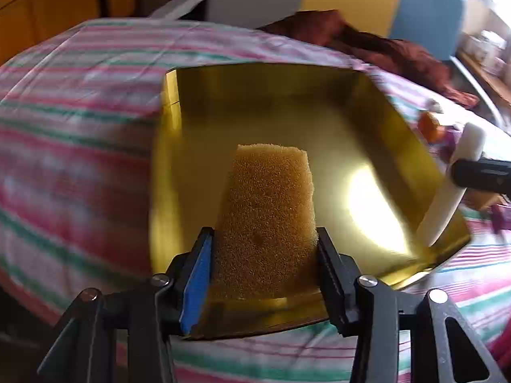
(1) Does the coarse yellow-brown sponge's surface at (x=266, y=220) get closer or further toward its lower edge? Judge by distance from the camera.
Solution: Closer.
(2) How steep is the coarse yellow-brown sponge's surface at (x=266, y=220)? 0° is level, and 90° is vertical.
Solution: 7°.
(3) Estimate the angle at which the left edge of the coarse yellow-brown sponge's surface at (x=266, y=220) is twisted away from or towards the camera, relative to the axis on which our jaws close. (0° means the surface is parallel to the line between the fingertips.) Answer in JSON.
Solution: {"direction": "none", "degrees": 0}
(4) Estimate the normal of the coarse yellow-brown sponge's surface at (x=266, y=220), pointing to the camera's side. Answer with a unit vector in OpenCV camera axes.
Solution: x=-0.01, y=-0.54, z=-0.84
